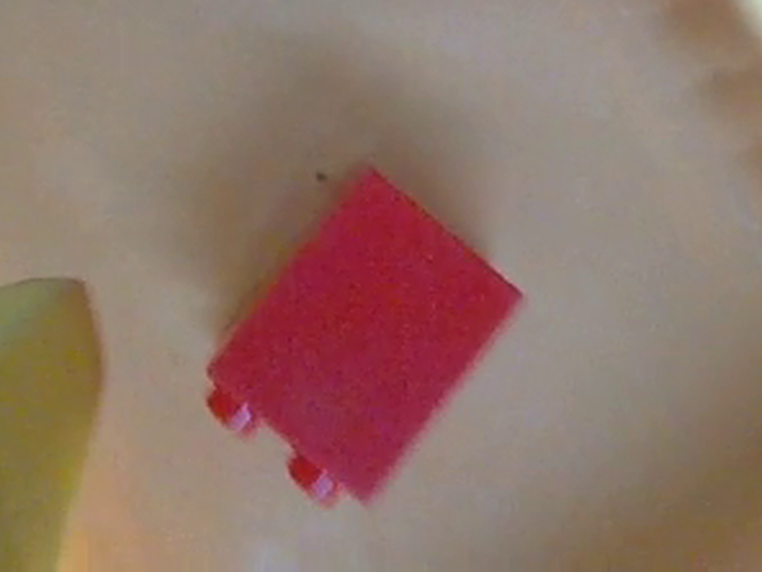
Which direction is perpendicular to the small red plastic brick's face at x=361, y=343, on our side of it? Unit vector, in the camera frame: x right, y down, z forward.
[0.10, 0.17, -0.98]
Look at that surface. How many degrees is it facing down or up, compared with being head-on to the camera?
Down by 13 degrees
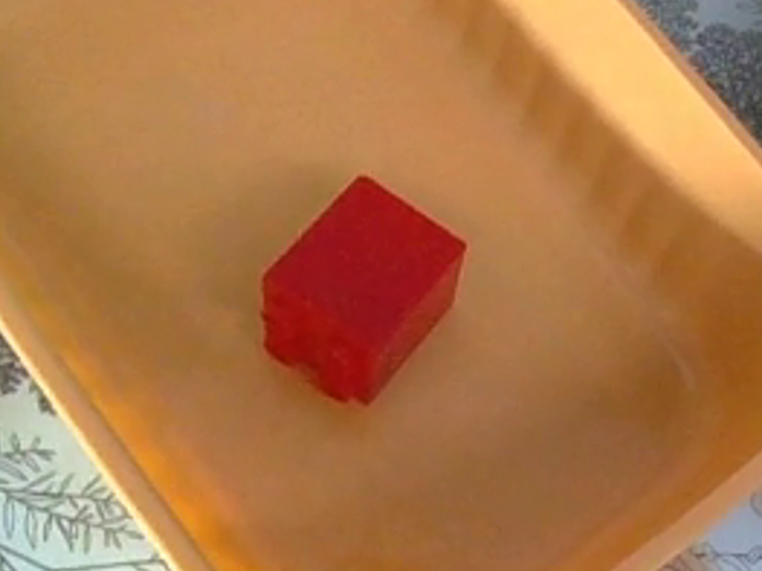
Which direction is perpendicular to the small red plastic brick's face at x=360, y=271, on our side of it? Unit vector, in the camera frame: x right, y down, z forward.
[0.10, -0.46, -0.88]
